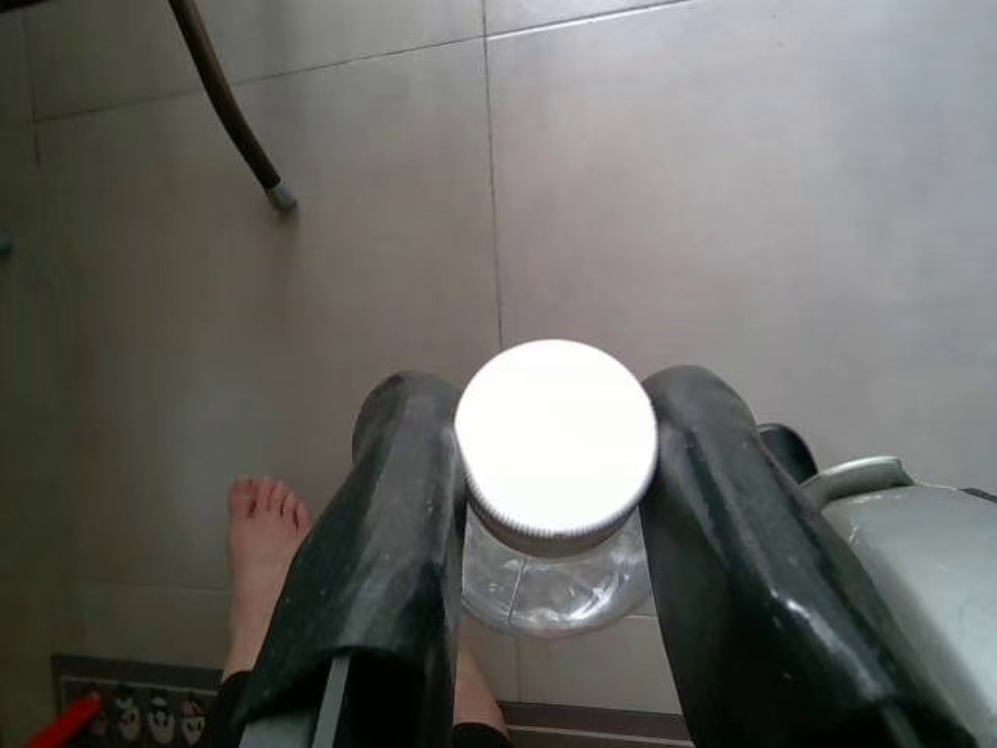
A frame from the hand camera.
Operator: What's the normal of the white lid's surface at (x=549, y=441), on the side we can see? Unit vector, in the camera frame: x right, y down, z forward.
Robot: (-0.07, -0.51, -0.86)
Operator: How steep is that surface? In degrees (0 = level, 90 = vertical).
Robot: 34°
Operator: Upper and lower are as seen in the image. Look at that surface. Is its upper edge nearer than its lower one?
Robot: no
